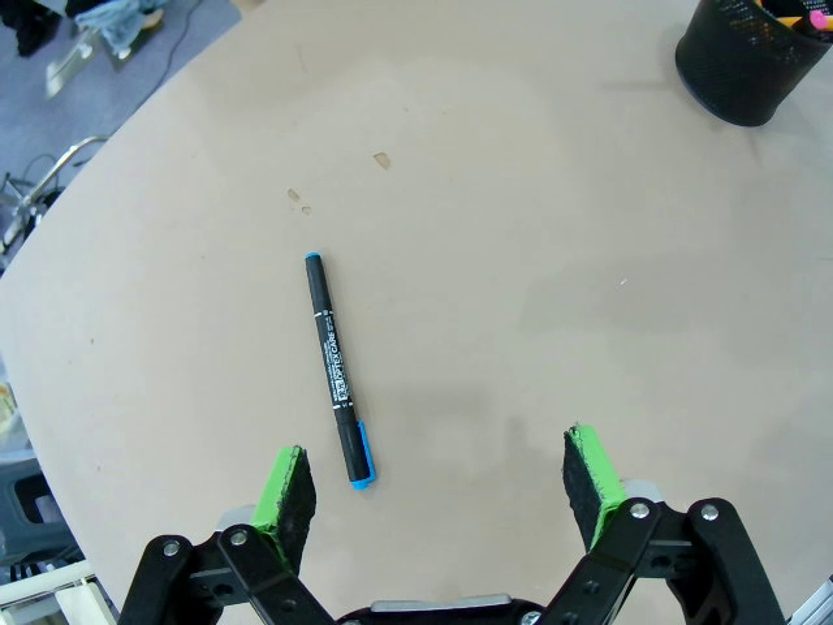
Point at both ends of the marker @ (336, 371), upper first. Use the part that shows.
(310, 253) and (365, 488)
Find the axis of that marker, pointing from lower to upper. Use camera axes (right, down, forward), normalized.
(-0.24, -0.96, 0.15)
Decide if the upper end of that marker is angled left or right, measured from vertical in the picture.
left
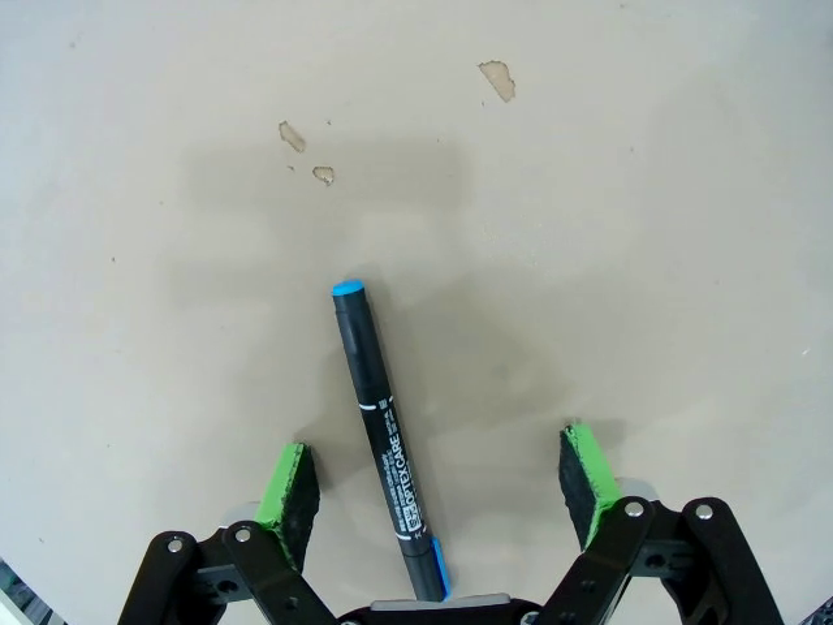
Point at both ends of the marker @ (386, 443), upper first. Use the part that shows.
(344, 282) and (434, 602)
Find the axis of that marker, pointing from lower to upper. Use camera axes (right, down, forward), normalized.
(-0.21, -0.94, -0.27)
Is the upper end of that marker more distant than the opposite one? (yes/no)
no
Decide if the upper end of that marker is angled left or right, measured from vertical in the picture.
left
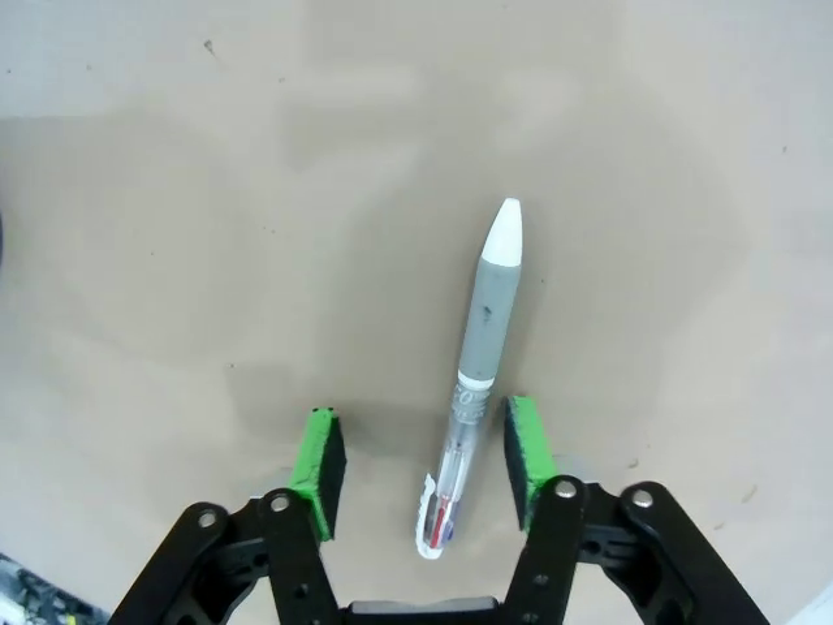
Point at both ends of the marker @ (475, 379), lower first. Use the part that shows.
(428, 558) and (514, 199)
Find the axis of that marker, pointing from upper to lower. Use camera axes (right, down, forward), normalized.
(-0.13, 0.88, 0.46)
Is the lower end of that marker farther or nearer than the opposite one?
farther
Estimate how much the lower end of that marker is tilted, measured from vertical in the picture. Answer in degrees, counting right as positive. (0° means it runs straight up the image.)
-14
